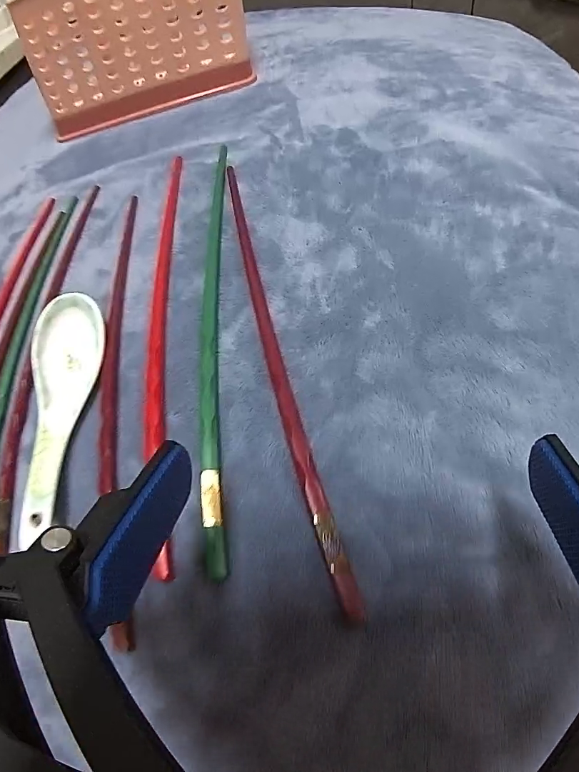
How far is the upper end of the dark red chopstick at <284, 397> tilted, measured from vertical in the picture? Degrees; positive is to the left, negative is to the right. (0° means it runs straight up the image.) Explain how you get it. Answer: Ends: upper <229, 165>; lower <358, 623>
Result: 16
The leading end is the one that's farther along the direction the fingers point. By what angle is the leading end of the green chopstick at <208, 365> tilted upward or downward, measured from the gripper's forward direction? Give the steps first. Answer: Ends: upper <223, 146>; lower <220, 583>
Axis, lower to upper (right, down, forward): x=-0.09, y=-0.89, z=0.44
Fingers: x=0.15, y=-0.39, z=0.91
Result: Up by 42 deg
